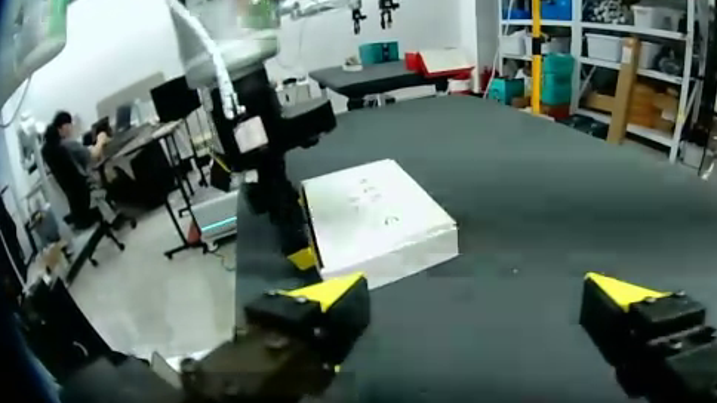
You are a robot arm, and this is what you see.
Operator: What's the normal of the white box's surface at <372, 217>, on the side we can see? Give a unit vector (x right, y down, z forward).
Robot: x=-0.21, y=-0.82, z=-0.53
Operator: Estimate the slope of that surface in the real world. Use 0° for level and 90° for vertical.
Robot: 3°
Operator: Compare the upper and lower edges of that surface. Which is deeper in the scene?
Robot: upper
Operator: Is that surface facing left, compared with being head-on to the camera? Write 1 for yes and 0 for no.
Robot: 1
